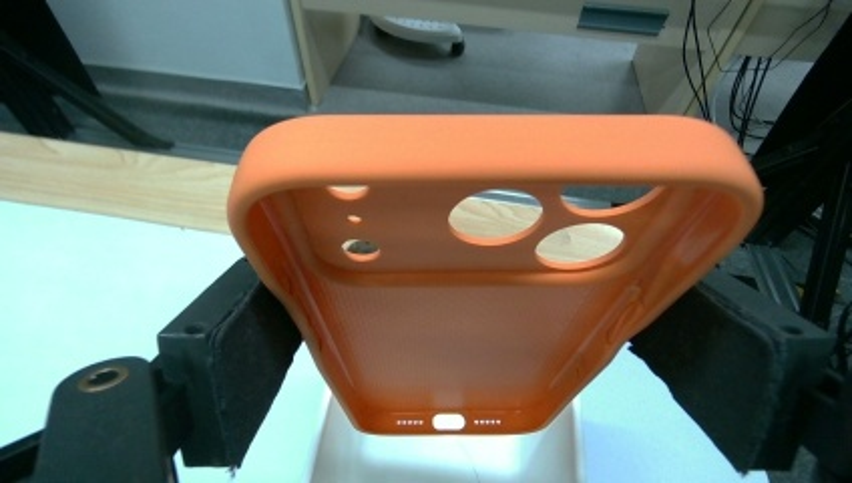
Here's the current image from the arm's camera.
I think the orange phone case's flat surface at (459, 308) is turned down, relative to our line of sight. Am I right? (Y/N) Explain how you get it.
Normal (right, down, forward): (0.00, 0.78, -0.63)
Result: Y
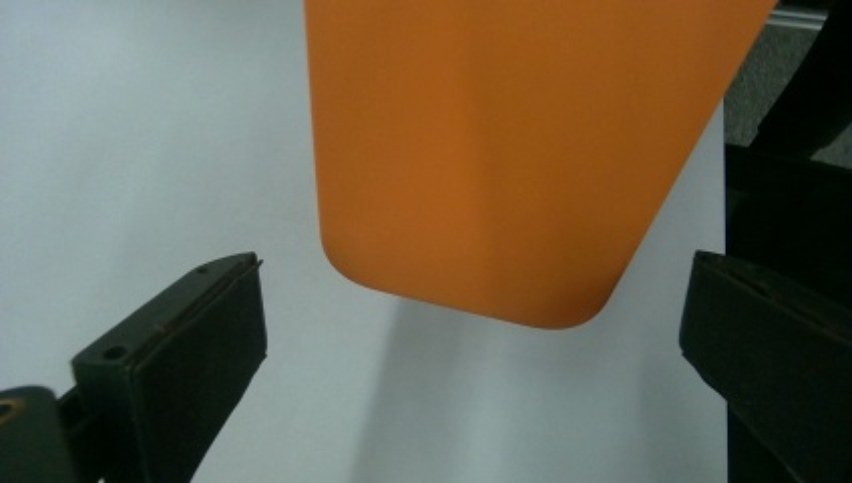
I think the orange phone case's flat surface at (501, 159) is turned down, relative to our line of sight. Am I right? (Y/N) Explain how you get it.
Normal (right, down, forward): (-0.23, 0.61, -0.76)
Result: Y
